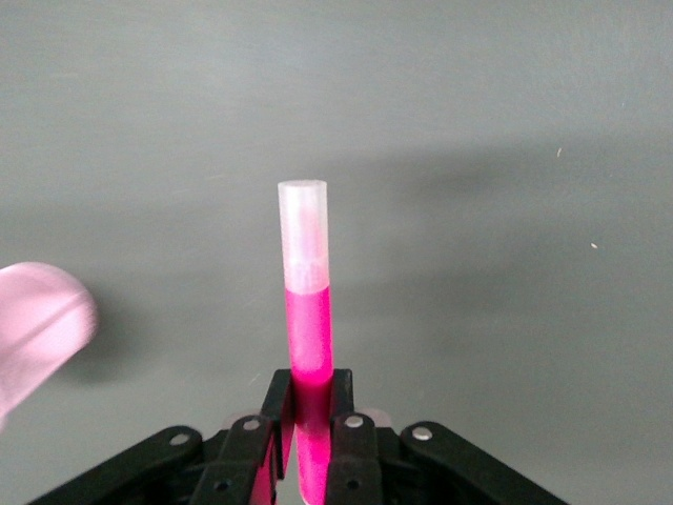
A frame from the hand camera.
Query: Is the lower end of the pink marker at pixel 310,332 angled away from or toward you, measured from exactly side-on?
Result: away
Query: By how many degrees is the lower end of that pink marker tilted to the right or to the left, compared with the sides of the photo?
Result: right by 2 degrees
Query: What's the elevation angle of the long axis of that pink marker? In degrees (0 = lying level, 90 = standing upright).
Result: 3 degrees
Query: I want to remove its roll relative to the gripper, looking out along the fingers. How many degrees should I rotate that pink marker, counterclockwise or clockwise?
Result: 0 degrees
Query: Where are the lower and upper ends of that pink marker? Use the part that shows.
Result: 317,504 and 303,180
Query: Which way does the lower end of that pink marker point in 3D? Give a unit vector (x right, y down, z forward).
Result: [0.02, 0.96, 0.28]
